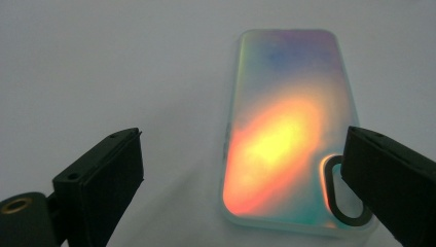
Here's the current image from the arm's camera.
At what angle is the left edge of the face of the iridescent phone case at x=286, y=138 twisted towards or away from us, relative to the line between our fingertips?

Away by 3 deg.

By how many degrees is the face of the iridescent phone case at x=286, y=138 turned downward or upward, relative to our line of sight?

Up by 29 deg.

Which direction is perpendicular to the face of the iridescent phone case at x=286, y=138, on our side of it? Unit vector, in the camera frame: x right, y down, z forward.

(-0.06, -0.53, -0.85)

